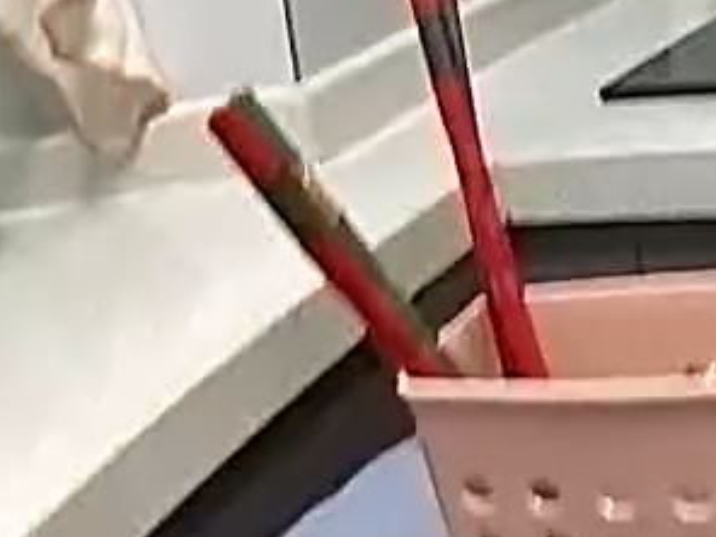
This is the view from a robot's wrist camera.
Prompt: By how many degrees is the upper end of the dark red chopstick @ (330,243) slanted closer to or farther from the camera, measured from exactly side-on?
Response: closer by 11°

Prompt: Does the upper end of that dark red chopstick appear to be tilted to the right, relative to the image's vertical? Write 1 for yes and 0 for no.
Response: 0

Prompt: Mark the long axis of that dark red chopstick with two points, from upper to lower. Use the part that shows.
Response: (226,100) and (438,385)

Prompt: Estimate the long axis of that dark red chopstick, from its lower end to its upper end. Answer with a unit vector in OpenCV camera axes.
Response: [-0.61, -0.76, -0.21]

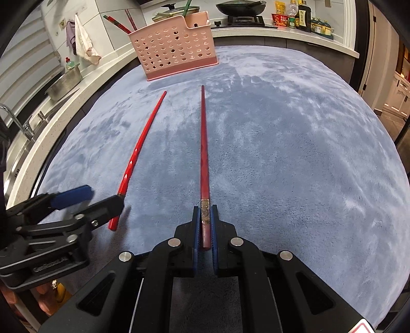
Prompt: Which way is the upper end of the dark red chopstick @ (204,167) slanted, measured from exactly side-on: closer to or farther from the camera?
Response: farther

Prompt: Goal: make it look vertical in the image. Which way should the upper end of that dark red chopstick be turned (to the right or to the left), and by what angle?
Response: turn it right by 1°

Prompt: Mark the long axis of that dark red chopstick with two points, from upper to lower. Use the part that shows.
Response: (203,85) and (206,249)

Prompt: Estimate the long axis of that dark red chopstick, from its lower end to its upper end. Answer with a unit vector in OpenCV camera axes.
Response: [-0.02, -0.80, 0.60]

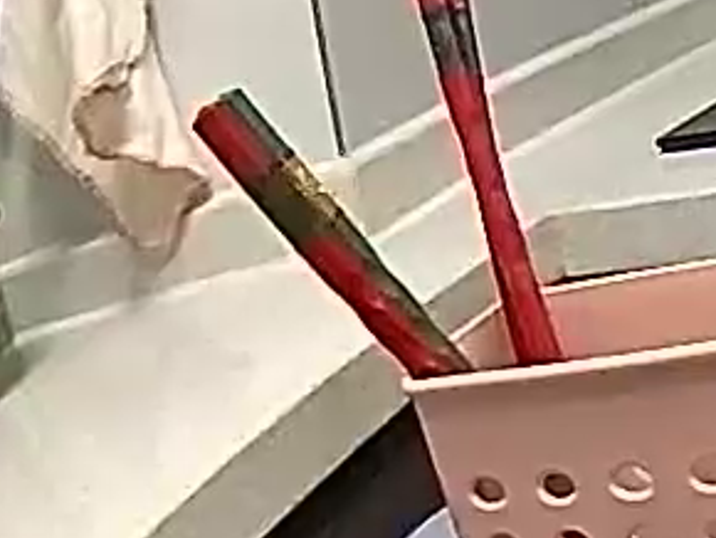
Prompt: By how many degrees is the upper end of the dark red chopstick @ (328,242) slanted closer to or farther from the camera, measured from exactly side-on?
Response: closer by 3°

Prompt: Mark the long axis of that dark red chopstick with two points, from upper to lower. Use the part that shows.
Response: (210,100) and (451,383)

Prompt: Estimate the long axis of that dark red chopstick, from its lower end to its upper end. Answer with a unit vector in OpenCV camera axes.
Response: [-0.67, -0.73, -0.09]

